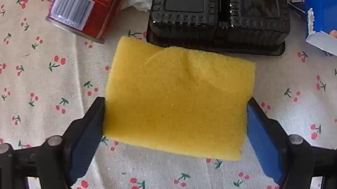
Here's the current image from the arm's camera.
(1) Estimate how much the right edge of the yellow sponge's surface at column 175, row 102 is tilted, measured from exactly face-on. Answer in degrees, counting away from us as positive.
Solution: 2
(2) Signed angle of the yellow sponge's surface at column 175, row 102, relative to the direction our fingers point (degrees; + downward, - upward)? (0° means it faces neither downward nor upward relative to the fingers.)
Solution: -29
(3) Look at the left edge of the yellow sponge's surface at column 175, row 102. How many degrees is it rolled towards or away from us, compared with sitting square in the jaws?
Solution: 1° towards
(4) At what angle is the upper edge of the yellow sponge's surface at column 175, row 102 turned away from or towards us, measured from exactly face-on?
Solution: 2° towards
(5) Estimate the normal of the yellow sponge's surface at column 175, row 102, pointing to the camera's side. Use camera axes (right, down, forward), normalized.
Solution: [0.00, 0.00, -1.00]
